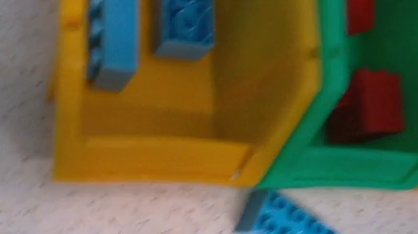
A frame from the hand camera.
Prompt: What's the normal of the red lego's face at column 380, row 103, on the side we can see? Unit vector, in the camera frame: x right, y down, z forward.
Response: [0.47, -0.30, -0.83]

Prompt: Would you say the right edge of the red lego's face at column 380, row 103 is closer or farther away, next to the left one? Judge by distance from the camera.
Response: Farther away.

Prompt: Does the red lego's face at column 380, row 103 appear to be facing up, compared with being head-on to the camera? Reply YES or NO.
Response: YES

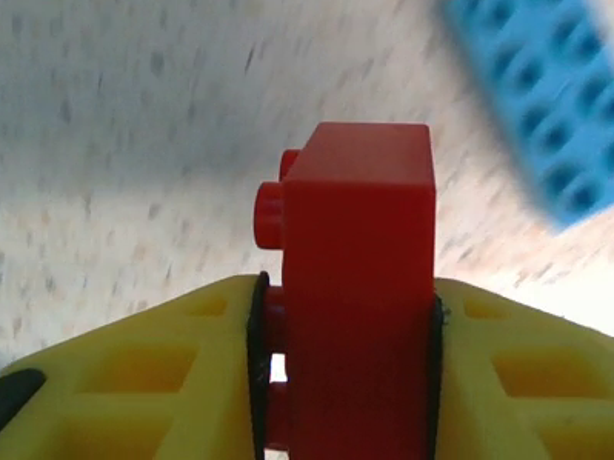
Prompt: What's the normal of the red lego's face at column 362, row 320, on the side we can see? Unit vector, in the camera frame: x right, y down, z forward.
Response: [-0.17, 0.32, -0.93]

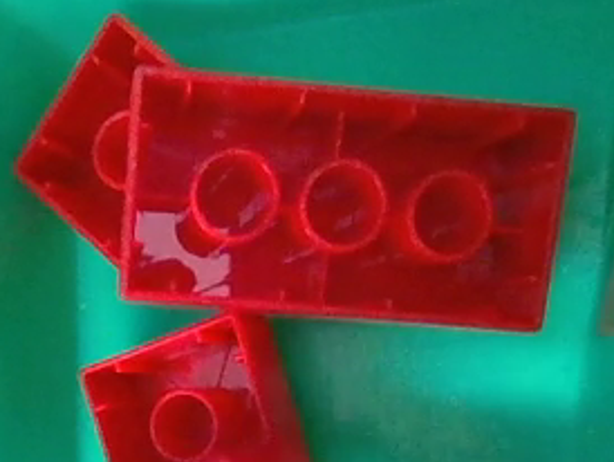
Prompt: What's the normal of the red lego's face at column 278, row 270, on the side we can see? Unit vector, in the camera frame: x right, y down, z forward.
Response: [0.19, -0.05, -0.98]

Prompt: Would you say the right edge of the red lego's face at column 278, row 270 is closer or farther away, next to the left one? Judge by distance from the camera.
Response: Farther away.

